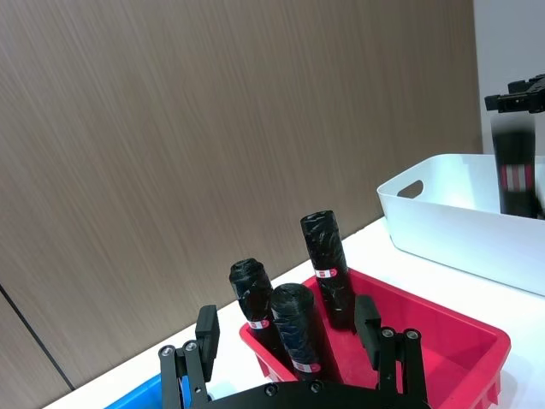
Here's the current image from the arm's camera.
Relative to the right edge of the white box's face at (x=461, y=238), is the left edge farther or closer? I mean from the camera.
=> Farther.
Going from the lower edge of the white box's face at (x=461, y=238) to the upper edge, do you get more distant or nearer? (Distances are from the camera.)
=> Nearer.
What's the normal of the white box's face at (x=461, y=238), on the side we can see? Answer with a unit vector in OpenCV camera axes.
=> x=-0.79, y=0.49, z=-0.37
